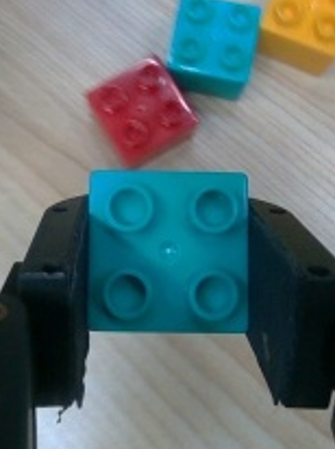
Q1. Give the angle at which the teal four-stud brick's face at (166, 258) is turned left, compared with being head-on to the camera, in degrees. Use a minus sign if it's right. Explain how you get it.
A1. Normal (right, down, forward): [0.01, -0.02, -1.00]
Result: 0

